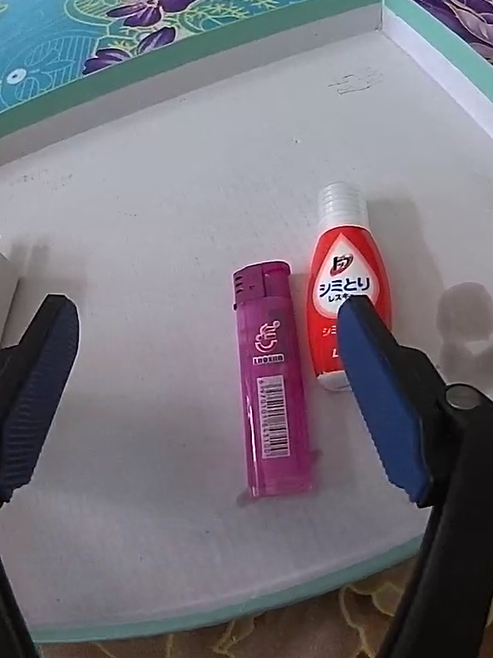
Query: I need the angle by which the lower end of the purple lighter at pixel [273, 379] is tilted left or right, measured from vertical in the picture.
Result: 6° right
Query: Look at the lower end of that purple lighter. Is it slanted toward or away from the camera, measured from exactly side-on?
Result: Toward
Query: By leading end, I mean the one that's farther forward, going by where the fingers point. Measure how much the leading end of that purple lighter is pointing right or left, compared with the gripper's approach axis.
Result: 3° left
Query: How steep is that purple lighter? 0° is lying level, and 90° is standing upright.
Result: 1°
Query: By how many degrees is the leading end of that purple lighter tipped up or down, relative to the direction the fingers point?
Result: 35° up
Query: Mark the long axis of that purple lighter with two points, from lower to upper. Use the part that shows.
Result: [284, 495] and [259, 263]
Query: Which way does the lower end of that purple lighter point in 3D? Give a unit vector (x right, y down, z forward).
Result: (0.09, 0.92, -0.37)
